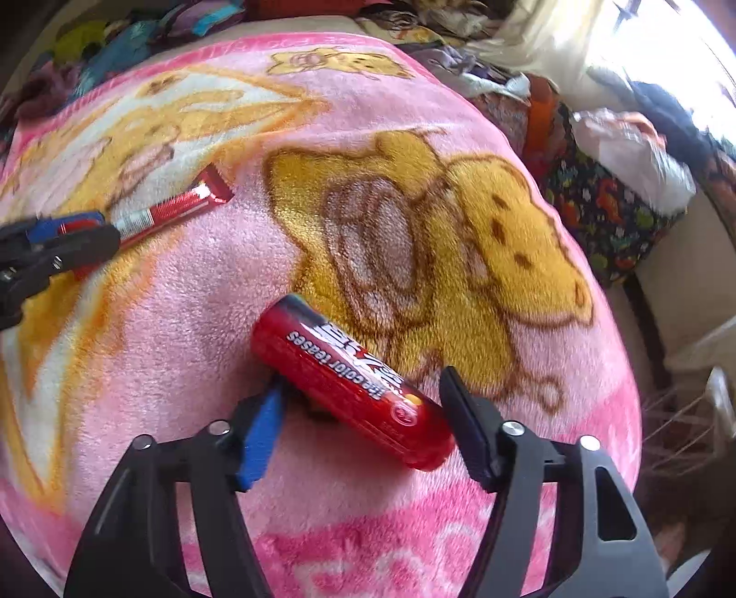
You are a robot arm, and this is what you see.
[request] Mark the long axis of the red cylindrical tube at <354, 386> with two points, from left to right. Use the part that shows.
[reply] <263, 312> and <450, 452>
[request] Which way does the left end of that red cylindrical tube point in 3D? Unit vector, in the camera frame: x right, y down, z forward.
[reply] (-0.79, -0.61, 0.05)
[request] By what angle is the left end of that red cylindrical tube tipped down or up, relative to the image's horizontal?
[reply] 37 degrees up
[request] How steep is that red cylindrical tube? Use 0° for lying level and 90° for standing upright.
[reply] 3 degrees
